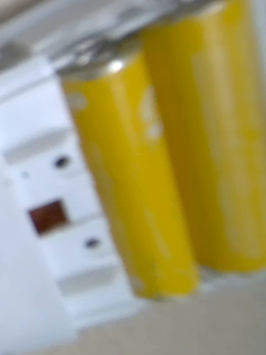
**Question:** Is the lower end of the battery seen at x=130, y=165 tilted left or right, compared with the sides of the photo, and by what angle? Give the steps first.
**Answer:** Ends: lower x=169, y=298; upper x=95, y=45
Result: Right by 16°.

